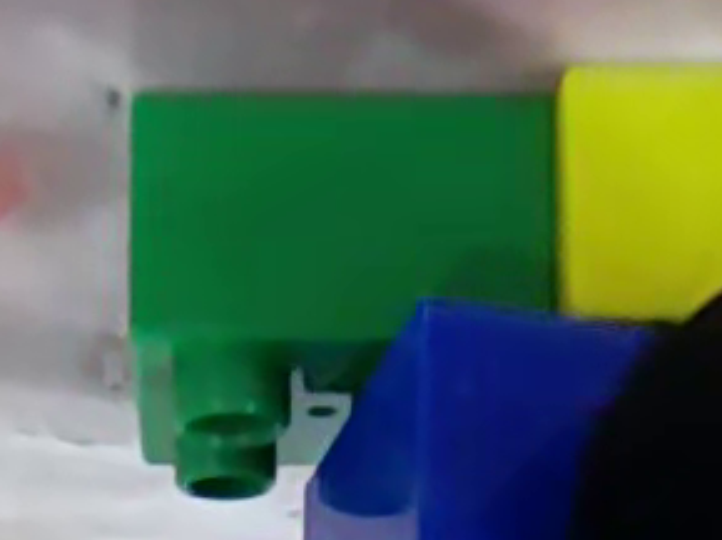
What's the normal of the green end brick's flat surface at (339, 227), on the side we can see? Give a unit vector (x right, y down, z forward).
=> x=0.10, y=-0.22, z=-0.97
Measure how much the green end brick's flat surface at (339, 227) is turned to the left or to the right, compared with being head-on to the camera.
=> 5 deg to the right
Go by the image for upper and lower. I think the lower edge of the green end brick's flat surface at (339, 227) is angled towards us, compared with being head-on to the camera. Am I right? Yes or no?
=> yes
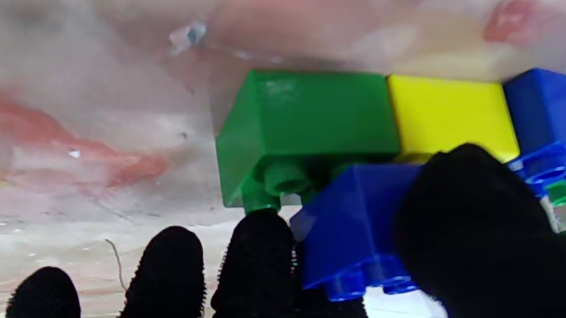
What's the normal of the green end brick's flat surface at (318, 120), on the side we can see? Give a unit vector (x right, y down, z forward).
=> x=0.35, y=-0.37, z=-0.86
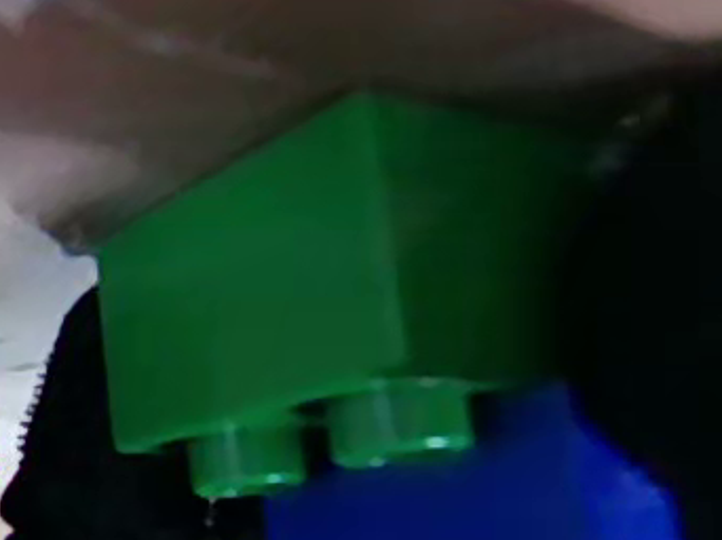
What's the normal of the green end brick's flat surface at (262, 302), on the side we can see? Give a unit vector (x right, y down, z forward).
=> x=-0.63, y=-0.09, z=-0.77
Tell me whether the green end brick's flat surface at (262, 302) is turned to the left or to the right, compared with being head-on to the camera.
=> to the left
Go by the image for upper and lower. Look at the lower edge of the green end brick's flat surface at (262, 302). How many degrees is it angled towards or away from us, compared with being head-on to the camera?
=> 5 deg towards us
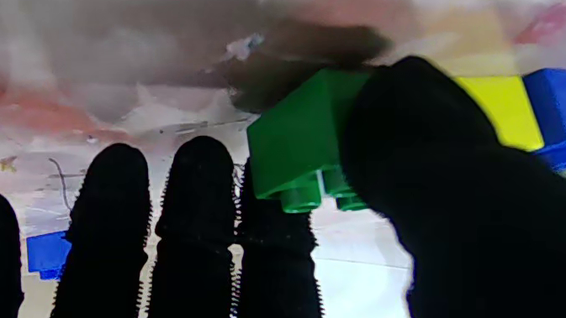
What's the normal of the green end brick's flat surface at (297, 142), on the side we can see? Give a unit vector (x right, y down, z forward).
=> x=-0.74, y=0.06, z=-0.67
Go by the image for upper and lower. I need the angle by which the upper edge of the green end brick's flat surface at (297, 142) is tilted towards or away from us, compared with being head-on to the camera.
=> 3 deg towards us
